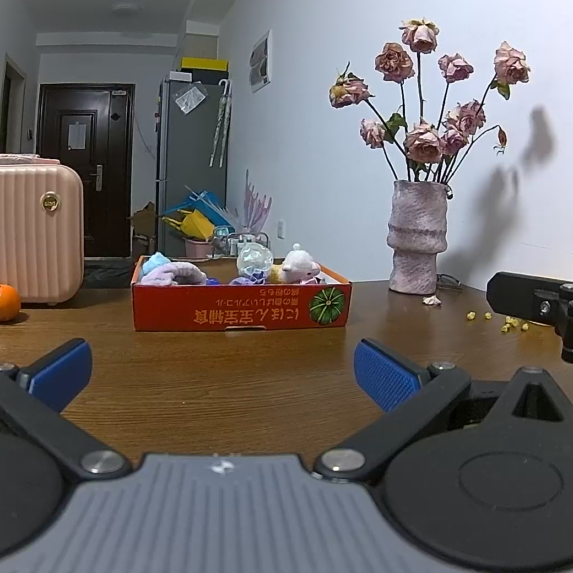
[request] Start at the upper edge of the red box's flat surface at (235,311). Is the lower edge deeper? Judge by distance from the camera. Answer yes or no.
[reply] yes
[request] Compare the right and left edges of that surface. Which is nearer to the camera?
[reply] the left edge
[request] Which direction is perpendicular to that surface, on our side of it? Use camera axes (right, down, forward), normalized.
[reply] [0.28, 0.30, -0.91]
